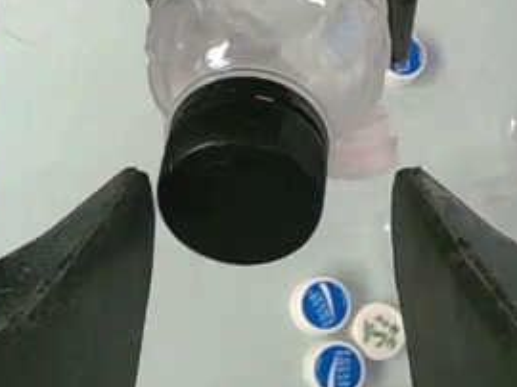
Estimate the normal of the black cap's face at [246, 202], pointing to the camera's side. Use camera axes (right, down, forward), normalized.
x=-0.03, y=0.56, z=-0.82
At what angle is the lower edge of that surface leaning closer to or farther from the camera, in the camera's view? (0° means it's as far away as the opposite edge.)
35° farther from the camera
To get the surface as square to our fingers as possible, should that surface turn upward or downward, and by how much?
turn it 24° downward
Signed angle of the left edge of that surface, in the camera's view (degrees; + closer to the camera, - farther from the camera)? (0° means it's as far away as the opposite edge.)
-3
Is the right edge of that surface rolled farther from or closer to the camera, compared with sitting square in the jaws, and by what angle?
1° closer to the camera
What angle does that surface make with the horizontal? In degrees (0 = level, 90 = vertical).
45°
